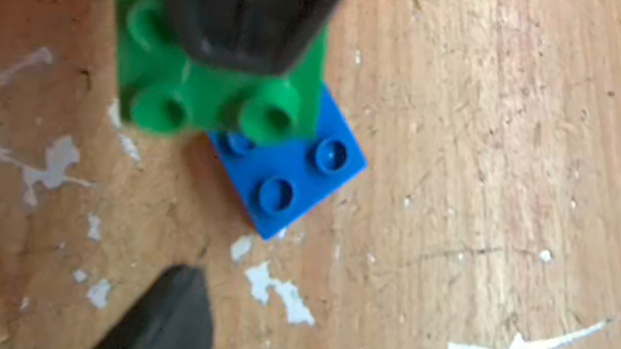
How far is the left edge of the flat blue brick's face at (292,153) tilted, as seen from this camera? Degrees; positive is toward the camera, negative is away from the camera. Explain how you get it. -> Normal (right, down, forward): x=-0.02, y=0.24, z=-0.97
Result: -3
